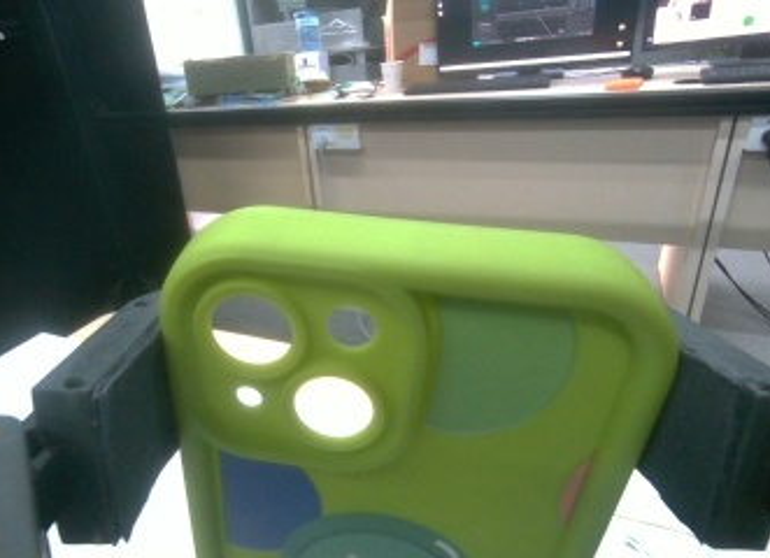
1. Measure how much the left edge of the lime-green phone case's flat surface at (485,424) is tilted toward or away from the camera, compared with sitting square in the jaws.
away by 6°
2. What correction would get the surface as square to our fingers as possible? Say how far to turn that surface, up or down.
turn it up by 3°
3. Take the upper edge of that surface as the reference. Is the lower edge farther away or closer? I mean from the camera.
farther away
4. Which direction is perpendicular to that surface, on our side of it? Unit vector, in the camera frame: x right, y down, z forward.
x=-0.03, y=0.36, z=-0.93
